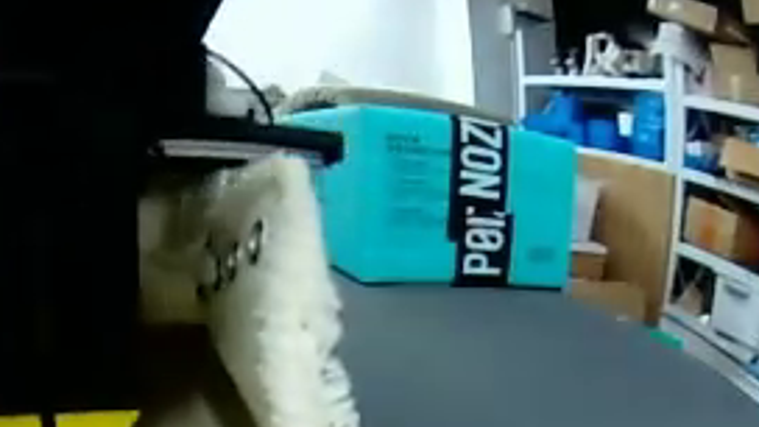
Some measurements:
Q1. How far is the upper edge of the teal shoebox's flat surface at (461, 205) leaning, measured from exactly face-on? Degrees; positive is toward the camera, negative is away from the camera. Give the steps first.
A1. Normal (right, down, forward): [0.42, 0.11, -0.90]
Result: 8

